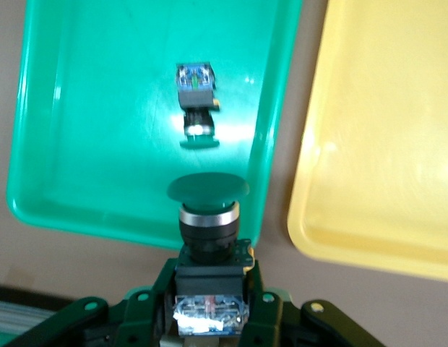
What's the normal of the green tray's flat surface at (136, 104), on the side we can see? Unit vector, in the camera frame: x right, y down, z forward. (-0.02, 0.07, -1.00)
